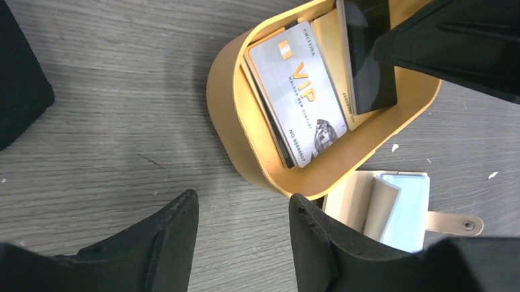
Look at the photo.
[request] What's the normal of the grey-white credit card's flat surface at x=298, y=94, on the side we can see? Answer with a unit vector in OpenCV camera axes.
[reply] [0.54, 0.05, -0.84]
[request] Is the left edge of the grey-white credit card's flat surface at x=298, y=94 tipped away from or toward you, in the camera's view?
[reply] toward
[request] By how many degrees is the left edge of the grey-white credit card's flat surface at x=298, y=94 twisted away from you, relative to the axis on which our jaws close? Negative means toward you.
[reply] -30
